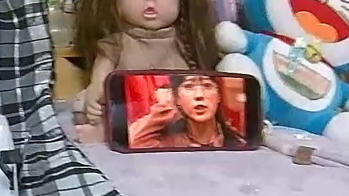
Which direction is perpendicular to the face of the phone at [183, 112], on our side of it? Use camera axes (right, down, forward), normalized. x=0.33, y=0.00, z=-0.94
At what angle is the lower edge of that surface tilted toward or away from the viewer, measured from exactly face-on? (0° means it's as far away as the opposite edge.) 2° away.
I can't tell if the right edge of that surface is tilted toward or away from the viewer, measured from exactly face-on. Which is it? Away.
